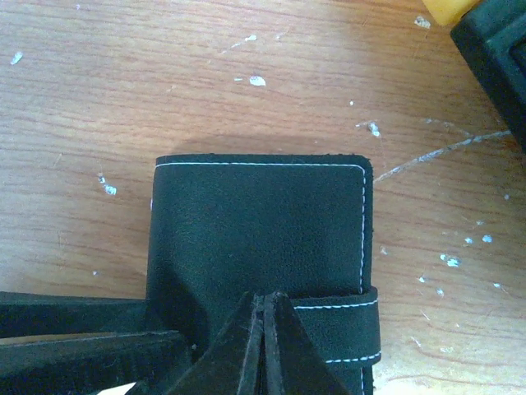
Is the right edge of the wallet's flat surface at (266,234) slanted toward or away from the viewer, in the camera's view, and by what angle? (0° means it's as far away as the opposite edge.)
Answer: toward by 4 deg
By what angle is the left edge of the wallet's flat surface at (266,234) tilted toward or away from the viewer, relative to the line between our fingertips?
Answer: away by 4 deg
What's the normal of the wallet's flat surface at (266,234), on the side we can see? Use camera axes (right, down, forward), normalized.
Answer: x=-0.09, y=-0.07, z=-0.99
